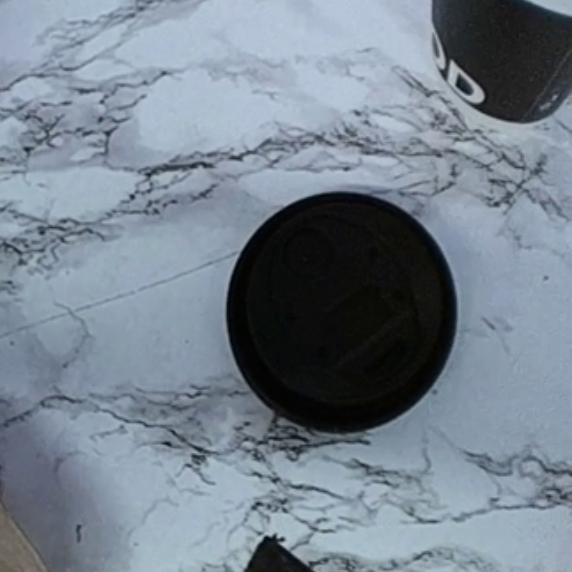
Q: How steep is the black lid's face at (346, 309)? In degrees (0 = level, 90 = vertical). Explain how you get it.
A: Normal (right, down, forward): x=-0.04, y=-0.25, z=-0.97
Up: x=-0.03, y=-0.23, z=-0.97
Result: 1 deg
